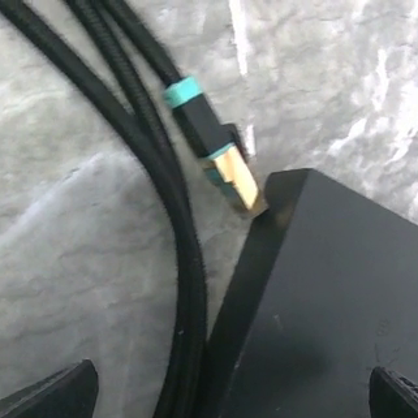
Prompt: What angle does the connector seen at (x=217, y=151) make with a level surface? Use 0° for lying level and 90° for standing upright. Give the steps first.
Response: Ends: upper (x=175, y=83); lower (x=256, y=215)
Axis, lower to upper (right, down, forward): [-0.53, -0.78, -0.34]
Up: [0.35, 0.00, -0.94]
Result: 8°.

